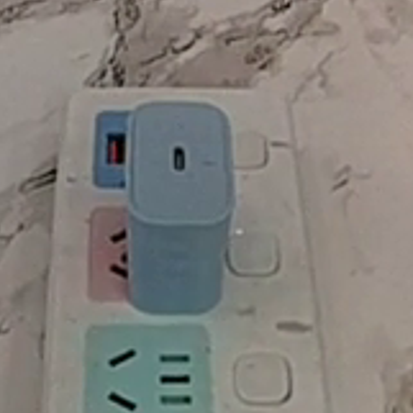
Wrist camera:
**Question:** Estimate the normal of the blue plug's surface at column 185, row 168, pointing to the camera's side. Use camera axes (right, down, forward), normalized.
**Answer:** [0.05, -0.60, -0.80]

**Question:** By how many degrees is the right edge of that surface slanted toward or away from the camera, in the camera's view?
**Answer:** 2 degrees away

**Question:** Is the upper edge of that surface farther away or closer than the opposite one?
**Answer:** farther away

